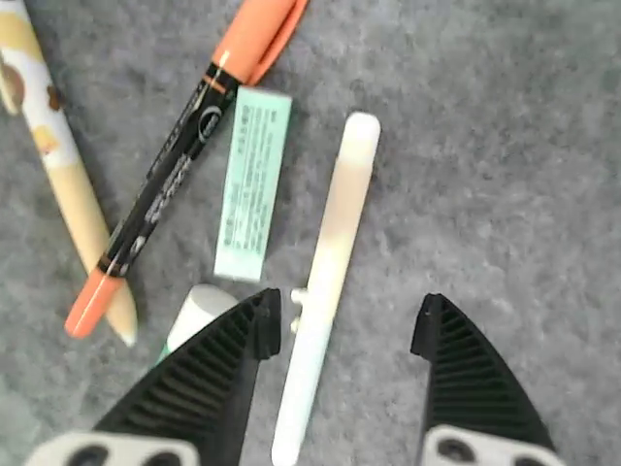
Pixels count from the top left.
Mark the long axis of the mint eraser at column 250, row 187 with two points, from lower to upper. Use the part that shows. column 236, row 280 and column 265, row 90
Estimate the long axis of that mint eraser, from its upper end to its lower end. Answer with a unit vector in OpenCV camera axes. (-0.19, 0.94, 0.28)
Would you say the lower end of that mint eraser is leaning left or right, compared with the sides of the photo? left
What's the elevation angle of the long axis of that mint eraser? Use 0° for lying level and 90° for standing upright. 1 deg
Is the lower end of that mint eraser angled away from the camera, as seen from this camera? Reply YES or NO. YES
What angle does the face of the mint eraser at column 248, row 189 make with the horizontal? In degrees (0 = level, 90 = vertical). 5 deg
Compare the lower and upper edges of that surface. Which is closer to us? upper
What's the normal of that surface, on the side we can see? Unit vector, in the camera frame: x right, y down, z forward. (0.02, 0.28, -0.96)
